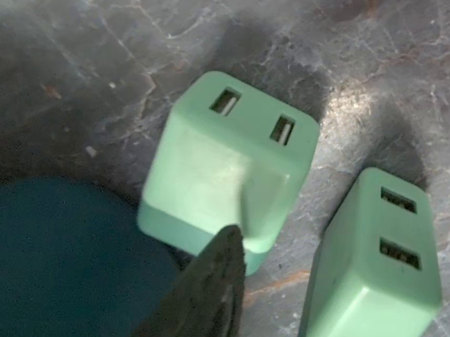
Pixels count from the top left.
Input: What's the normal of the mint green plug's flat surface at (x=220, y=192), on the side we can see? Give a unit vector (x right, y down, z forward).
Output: x=-0.37, y=0.56, z=-0.74
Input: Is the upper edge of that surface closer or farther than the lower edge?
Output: Closer
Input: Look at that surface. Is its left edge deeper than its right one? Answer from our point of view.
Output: Yes
